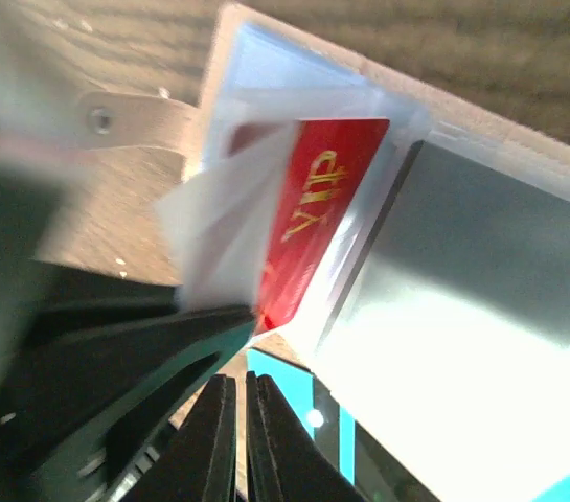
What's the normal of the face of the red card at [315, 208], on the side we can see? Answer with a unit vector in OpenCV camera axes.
[0.69, 0.60, -0.40]
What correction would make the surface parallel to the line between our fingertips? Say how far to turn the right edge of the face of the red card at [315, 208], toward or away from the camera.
Turn it toward the camera by 40 deg
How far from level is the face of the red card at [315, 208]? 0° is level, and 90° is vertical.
87 deg
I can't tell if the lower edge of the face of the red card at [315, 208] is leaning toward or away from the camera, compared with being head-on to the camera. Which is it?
Away
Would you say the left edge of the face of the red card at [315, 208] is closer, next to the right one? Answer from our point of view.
Yes
